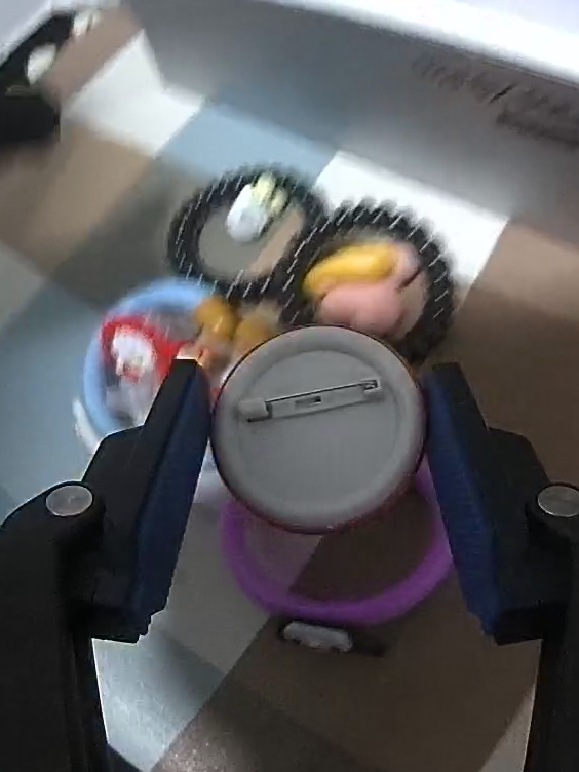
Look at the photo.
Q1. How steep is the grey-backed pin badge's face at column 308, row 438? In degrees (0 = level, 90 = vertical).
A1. 2°

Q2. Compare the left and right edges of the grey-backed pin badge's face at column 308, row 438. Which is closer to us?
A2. Right

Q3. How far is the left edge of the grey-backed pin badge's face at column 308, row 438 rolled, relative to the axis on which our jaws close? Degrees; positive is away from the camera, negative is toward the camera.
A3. 9

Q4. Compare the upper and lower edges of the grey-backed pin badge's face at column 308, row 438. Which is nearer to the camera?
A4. Lower

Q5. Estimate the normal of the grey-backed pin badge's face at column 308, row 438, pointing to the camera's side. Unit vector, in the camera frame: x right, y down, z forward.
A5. [-0.19, -0.38, -0.90]

